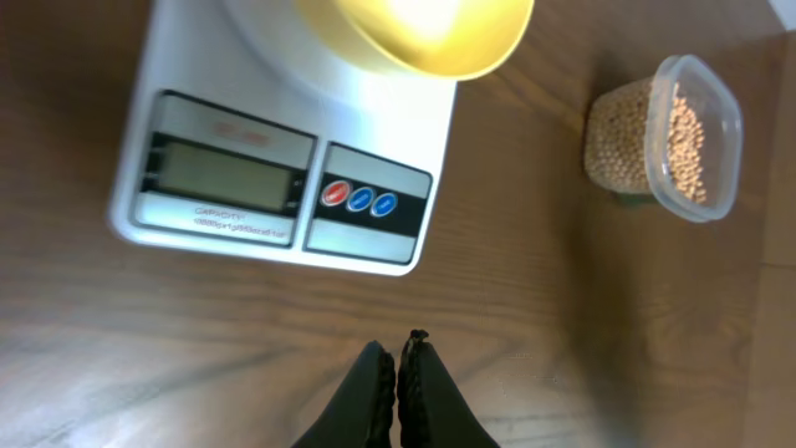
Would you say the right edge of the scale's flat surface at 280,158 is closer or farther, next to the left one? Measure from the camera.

Farther.

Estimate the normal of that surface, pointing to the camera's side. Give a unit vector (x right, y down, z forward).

x=0.54, y=0.18, z=-0.82

